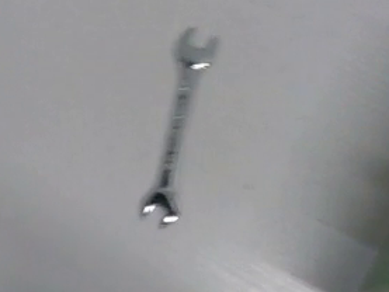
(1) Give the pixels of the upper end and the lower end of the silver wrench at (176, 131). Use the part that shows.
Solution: (200, 29) and (154, 225)
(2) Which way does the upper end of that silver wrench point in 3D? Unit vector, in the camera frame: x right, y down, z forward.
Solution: x=0.21, y=-0.94, z=0.26
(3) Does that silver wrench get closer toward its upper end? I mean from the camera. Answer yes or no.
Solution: No
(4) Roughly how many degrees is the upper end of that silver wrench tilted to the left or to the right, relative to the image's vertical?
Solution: 13° right
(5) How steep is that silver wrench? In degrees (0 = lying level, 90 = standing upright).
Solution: 0°
